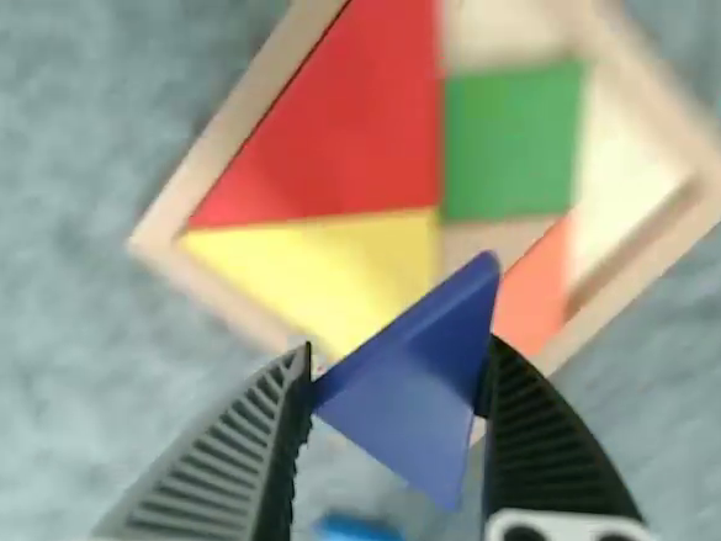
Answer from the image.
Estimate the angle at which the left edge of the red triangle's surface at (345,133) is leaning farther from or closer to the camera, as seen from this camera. 4 degrees farther from the camera
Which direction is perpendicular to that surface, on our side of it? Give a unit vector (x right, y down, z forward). (-0.04, 0.35, -0.94)
